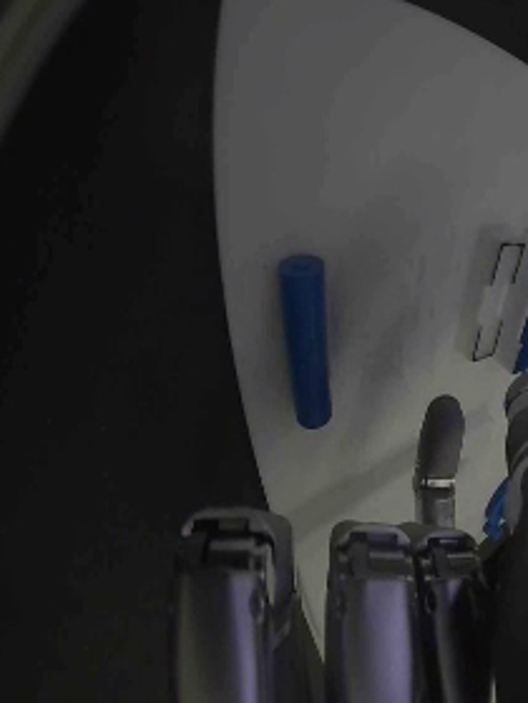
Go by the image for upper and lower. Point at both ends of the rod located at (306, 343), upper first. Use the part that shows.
(301, 254) and (315, 429)

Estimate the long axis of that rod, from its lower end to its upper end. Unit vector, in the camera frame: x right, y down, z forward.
(-0.18, -0.83, -0.53)

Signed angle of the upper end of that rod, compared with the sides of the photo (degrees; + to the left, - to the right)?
5

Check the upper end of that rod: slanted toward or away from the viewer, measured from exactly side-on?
toward the viewer

